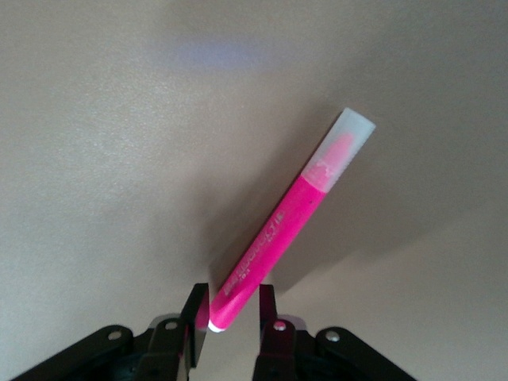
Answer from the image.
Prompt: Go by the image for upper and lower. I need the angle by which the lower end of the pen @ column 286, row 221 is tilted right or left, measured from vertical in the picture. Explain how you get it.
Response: Ends: lower column 209, row 328; upper column 362, row 115
Result: 36° left

